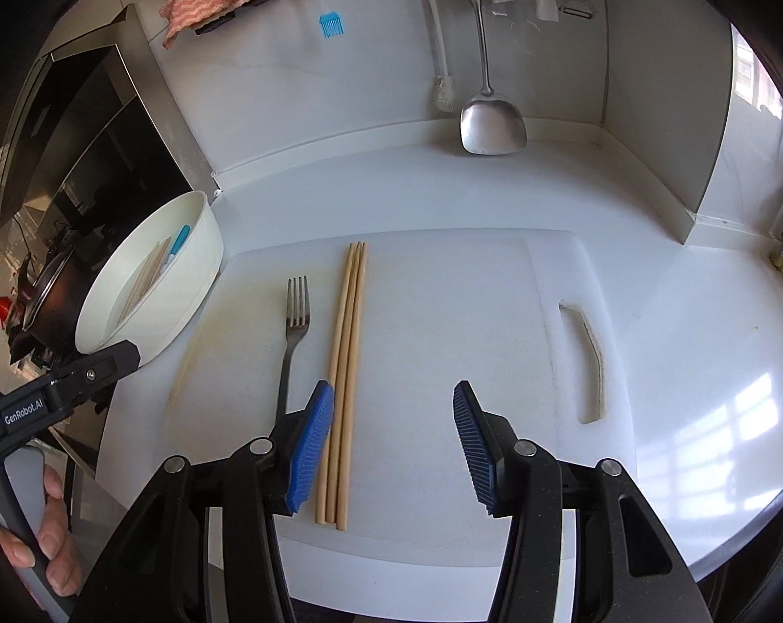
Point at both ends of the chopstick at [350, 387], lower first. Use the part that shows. [341, 530] and [365, 242]
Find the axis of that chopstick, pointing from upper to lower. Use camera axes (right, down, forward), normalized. (-0.02, 0.82, -0.58)
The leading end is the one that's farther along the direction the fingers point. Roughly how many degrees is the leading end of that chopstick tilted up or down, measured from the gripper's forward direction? up by 42 deg
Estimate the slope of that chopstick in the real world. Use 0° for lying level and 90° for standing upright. 0 deg
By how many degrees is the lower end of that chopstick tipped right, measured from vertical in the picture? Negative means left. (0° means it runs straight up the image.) -5
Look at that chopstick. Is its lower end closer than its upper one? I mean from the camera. yes
